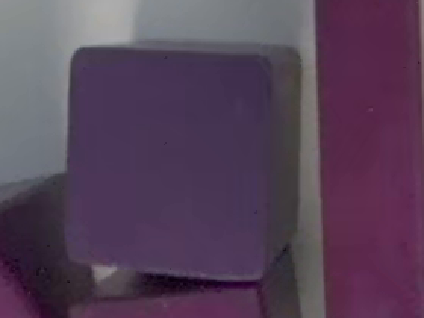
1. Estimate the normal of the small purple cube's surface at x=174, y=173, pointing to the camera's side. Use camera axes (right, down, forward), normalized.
(0.13, 0.11, -0.98)
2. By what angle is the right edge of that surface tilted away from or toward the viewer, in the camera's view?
Away by 5°
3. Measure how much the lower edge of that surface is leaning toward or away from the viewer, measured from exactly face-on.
Away by 7°
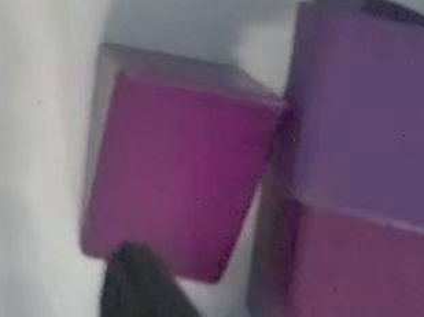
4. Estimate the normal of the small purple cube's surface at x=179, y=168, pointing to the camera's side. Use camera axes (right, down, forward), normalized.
(0.06, 0.72, -0.69)
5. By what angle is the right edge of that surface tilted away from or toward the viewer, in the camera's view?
Away by 3°
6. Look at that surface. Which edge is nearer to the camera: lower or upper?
Upper
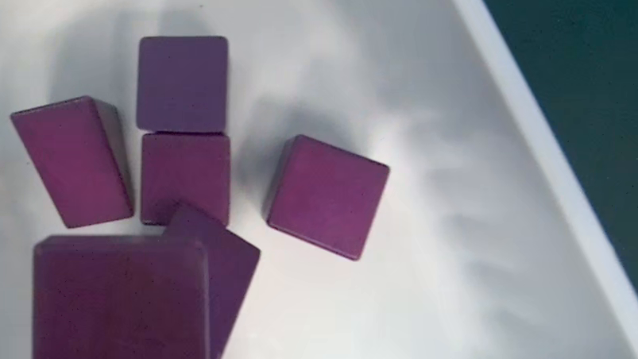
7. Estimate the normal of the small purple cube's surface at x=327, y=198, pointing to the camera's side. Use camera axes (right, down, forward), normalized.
(0.16, 0.01, -0.99)
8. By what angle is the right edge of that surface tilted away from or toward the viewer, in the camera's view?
Away by 10°
